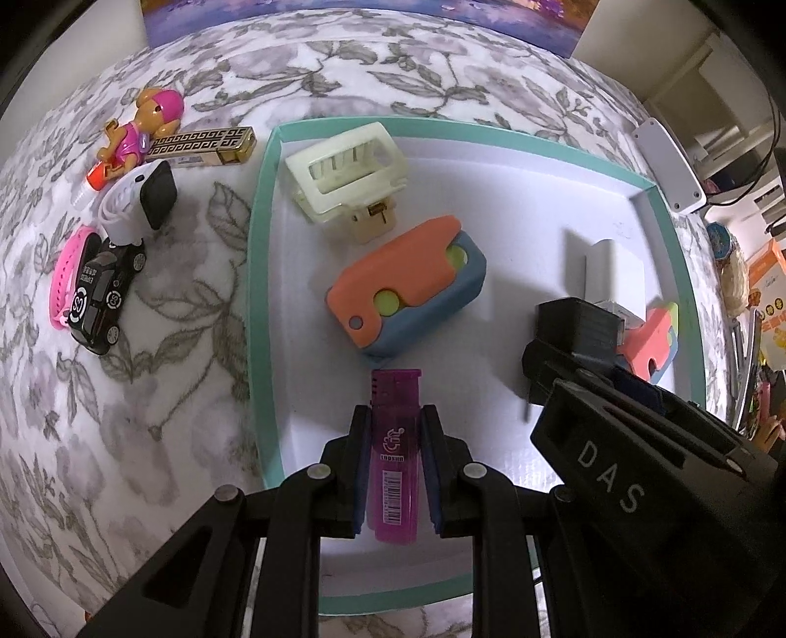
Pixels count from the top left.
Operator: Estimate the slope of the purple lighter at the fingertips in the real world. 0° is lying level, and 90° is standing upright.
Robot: 4°
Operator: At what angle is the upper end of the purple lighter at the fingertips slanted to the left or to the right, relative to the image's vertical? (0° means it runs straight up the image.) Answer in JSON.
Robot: {"direction": "right", "degrees": 1}
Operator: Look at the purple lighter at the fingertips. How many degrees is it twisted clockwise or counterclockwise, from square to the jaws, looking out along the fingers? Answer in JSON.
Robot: {"direction": "none", "degrees": 0}
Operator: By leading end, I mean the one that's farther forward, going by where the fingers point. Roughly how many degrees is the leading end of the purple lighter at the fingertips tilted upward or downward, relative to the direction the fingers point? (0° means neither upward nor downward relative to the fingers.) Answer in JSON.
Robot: {"direction": "up", "degrees": 70}
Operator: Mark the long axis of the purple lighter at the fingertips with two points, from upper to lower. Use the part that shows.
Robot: column 395, row 369 and column 393, row 544
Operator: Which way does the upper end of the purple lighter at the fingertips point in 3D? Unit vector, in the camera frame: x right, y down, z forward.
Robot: [0.01, -0.99, 0.14]
